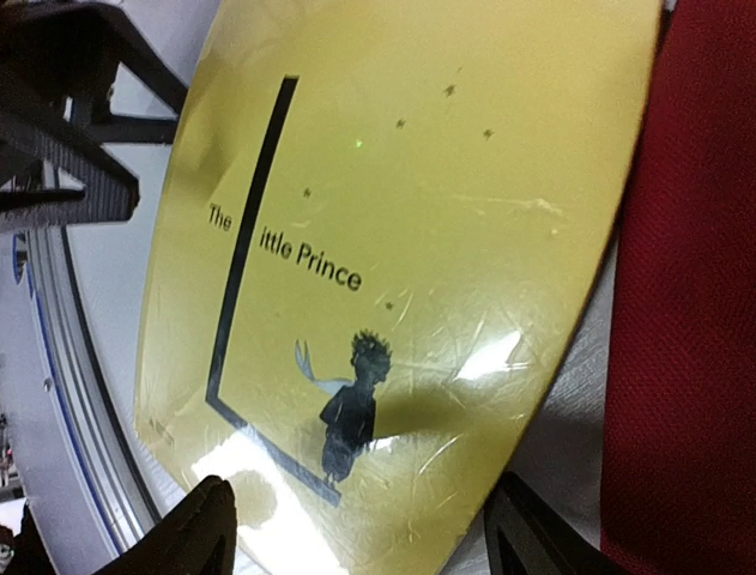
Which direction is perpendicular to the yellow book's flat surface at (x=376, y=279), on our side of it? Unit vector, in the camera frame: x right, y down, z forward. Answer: [-0.52, 0.03, -0.86]
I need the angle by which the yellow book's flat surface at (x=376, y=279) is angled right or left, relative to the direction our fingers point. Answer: left by 36 degrees
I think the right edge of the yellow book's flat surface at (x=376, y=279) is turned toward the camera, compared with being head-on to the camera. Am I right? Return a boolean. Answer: true
